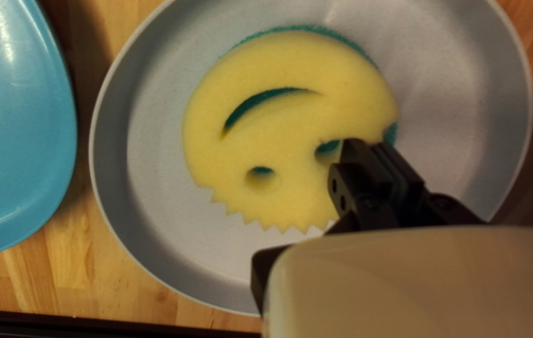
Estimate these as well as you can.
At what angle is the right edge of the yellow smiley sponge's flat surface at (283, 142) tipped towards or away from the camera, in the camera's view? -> Away from the camera by 4 deg.
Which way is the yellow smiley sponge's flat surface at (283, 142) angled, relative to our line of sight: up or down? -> Down.
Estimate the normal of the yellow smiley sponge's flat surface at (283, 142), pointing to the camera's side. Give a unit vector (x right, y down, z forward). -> [0.02, 0.49, -0.87]
